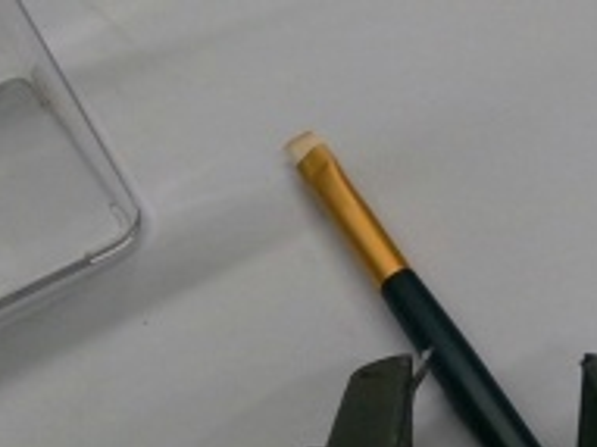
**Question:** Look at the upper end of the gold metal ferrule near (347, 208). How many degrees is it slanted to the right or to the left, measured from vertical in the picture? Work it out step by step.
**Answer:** Ends: upper (297, 137); lower (393, 276)
Result: 35° to the left

